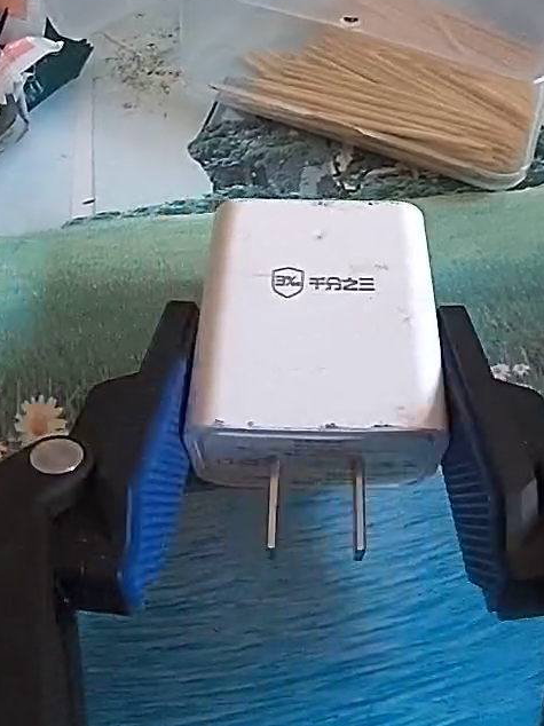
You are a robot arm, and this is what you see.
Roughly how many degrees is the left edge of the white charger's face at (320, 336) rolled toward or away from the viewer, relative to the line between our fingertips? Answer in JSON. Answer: {"direction": "none", "degrees": 0}
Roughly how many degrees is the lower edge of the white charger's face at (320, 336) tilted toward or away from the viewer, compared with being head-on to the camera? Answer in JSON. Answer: {"direction": "toward", "degrees": 30}
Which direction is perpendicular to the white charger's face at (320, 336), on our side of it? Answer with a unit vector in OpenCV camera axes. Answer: (-0.03, -0.46, -0.89)
